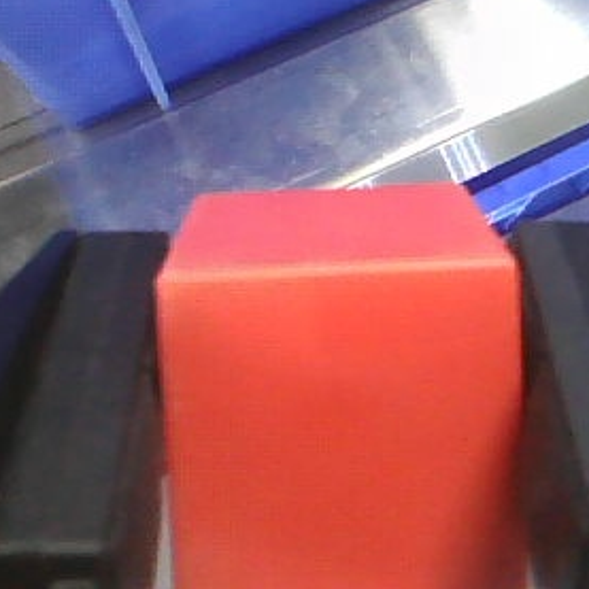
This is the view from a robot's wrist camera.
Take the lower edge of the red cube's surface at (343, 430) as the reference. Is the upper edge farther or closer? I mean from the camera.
closer
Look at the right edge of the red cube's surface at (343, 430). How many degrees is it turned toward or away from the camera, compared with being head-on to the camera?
6 degrees away from the camera
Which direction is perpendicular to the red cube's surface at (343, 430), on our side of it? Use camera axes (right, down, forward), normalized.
[0.05, 0.37, -0.93]
